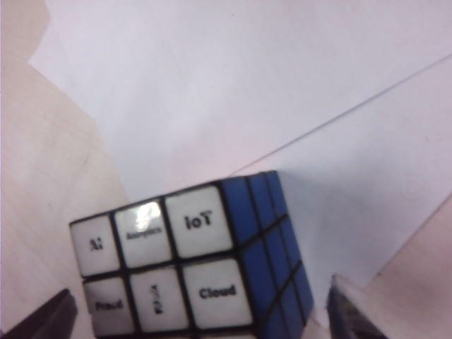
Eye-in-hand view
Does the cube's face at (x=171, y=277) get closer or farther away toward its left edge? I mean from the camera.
farther away
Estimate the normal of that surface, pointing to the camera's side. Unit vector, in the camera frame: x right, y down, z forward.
x=-0.39, y=0.03, z=-0.92
